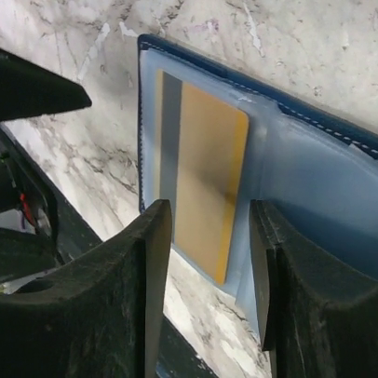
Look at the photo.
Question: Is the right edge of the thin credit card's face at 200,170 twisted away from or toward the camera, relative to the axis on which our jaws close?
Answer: toward the camera

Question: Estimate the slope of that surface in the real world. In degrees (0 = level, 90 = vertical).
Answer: 2°

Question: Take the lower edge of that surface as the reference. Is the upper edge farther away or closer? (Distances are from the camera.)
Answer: closer

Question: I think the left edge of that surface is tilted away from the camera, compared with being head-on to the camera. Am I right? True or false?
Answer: true

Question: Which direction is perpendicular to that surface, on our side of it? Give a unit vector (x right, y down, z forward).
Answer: x=-0.77, y=0.33, z=-0.55

